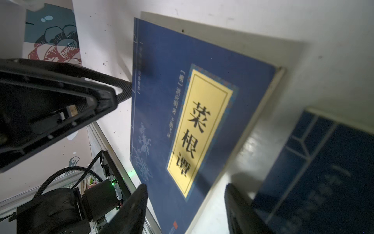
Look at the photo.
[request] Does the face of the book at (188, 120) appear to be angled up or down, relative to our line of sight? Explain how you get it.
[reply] Normal (right, down, forward): (-0.72, 0.19, -0.67)
Result: down
